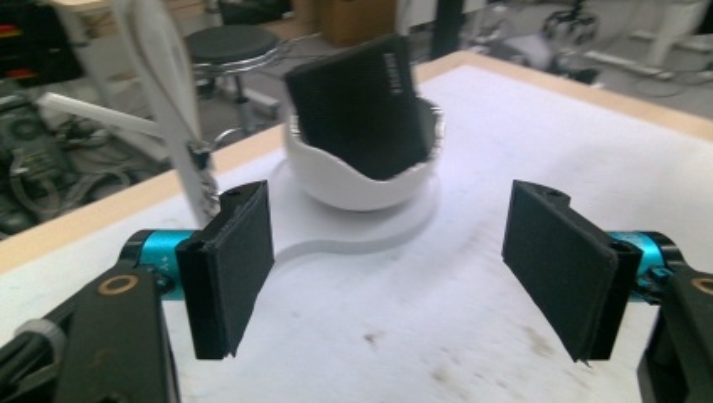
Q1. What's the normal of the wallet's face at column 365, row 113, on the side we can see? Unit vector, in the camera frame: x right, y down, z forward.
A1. [0.25, 0.41, -0.88]

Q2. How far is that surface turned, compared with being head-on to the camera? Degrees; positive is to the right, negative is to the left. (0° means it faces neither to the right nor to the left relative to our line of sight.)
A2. 16

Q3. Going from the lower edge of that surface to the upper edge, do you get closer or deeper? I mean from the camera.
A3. closer

